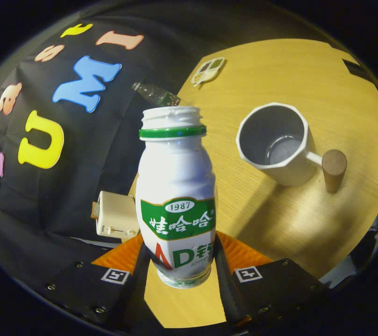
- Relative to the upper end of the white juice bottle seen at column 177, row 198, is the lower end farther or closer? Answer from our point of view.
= Farther.
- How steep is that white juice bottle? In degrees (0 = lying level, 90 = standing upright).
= 25°.
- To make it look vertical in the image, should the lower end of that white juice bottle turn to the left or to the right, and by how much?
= Turn it left by 5°.
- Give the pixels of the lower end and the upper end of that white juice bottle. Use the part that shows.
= column 186, row 288 and column 171, row 106
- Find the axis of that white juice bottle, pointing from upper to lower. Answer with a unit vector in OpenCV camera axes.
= x=0.04, y=0.99, z=0.14
